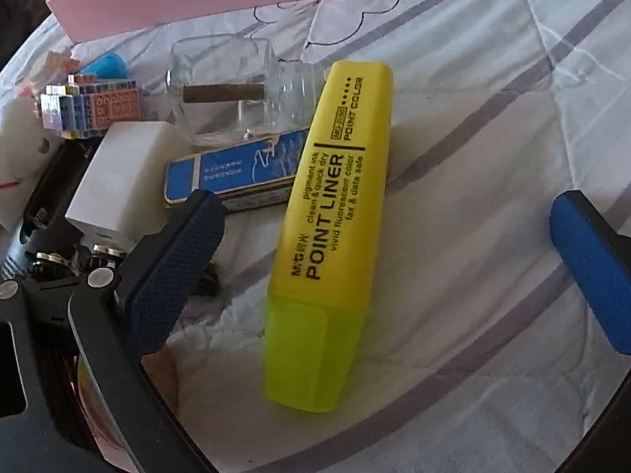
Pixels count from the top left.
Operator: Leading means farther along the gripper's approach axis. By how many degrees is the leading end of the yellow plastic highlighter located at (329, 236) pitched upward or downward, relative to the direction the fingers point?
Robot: 41° upward
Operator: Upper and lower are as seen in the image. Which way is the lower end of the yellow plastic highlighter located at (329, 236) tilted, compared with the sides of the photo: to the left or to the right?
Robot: to the left
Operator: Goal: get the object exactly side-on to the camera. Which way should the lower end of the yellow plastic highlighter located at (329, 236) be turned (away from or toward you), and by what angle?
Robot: turn it 13° away from me
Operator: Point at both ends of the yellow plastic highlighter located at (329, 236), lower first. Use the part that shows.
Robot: (298, 410) and (365, 59)
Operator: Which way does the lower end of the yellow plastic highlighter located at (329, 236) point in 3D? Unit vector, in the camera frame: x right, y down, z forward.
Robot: [-0.20, 0.96, -0.18]
